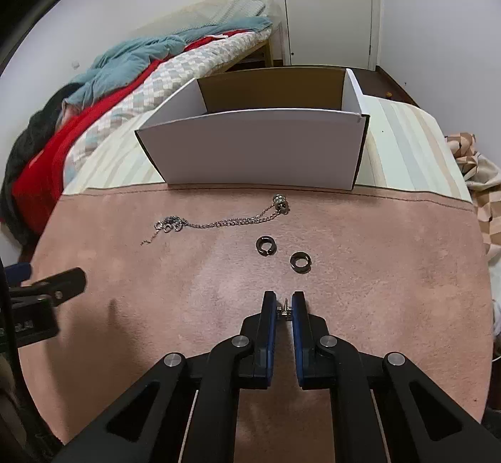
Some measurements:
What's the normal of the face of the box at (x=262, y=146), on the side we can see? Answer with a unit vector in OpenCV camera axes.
[-0.21, 0.84, -0.50]
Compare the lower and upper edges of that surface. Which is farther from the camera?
lower
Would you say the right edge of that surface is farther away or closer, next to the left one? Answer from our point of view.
closer
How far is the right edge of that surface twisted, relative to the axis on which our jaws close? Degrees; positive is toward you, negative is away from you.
8
